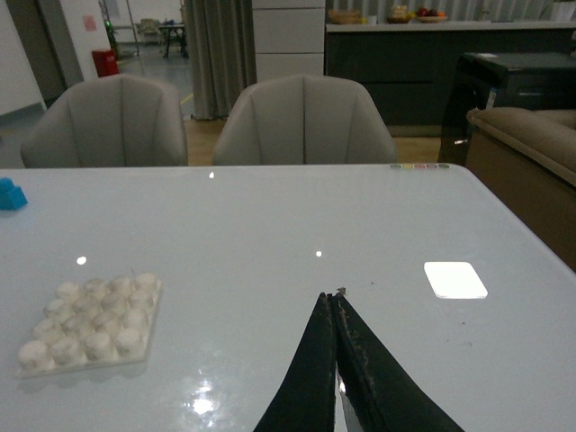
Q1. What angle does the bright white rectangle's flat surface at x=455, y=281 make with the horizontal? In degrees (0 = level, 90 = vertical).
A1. 0 deg.

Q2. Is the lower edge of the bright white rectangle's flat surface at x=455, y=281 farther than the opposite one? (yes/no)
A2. No.

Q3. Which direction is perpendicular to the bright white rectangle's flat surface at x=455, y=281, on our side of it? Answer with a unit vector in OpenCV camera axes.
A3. x=-0.01, y=-0.87, z=-0.50

